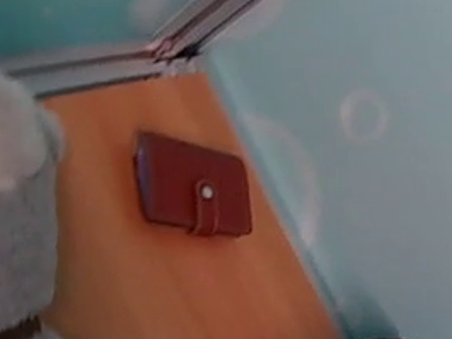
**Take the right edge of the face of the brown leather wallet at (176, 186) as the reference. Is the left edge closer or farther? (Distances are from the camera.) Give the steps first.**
Normal (right, down, forward): [0.63, -0.39, -0.67]
Result: closer

